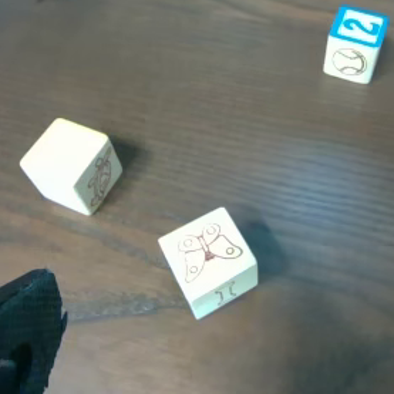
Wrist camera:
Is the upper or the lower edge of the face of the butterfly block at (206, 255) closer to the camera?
the lower edge

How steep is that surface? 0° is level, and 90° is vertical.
5°

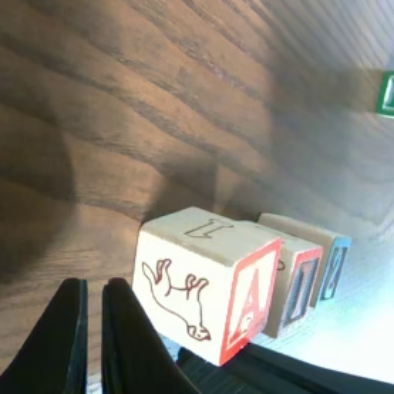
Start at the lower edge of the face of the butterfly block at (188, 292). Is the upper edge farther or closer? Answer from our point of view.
closer

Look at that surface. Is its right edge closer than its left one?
yes

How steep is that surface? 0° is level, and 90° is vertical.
89°

